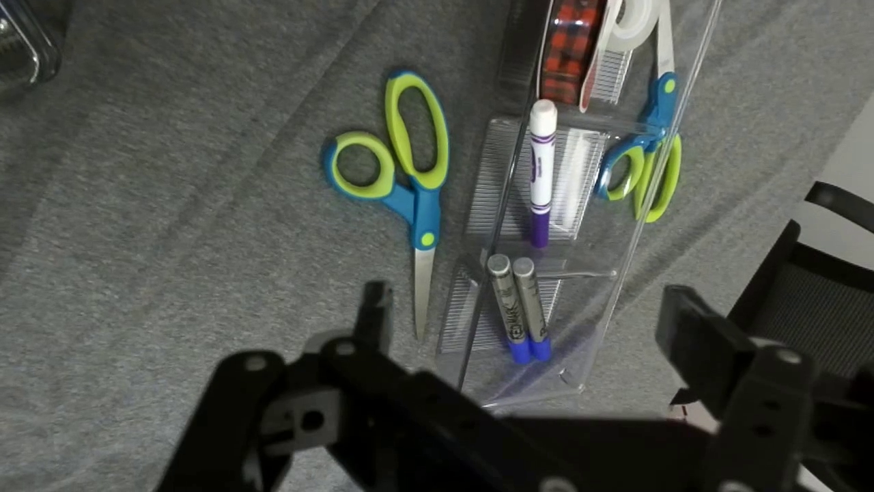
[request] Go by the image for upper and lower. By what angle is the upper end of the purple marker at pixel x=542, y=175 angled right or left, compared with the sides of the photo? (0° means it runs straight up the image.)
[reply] Right by 2°
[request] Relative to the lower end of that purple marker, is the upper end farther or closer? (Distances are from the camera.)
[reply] Closer
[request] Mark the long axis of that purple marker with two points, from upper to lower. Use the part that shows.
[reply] x=544, y=99 and x=539, y=247
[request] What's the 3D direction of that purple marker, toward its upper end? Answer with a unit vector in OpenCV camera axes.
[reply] x=-0.15, y=-0.54, z=-0.83
